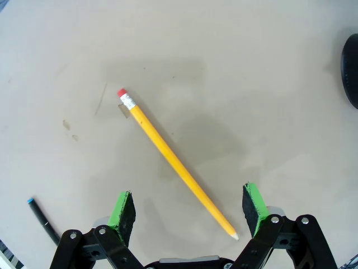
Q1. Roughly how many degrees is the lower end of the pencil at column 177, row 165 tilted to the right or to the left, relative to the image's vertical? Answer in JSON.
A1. {"direction": "right", "degrees": 39}

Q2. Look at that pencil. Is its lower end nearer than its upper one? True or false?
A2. false

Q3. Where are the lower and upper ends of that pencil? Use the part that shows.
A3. column 238, row 239 and column 119, row 90

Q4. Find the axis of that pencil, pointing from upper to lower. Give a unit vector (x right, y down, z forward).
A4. x=0.59, y=0.78, z=0.18

